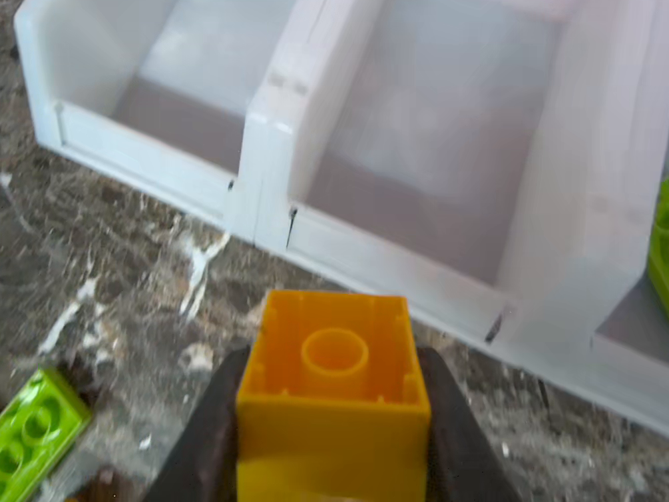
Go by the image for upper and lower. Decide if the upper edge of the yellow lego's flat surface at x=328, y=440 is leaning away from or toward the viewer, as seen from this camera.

toward

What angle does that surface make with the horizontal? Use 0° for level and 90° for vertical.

32 degrees

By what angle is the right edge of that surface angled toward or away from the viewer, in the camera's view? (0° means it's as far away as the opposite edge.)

7 degrees toward

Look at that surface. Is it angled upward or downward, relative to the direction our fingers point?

up

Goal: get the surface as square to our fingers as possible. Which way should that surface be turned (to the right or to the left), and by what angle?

turn it 6 degrees right

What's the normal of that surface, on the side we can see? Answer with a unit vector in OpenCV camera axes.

x=-0.07, y=0.47, z=-0.88

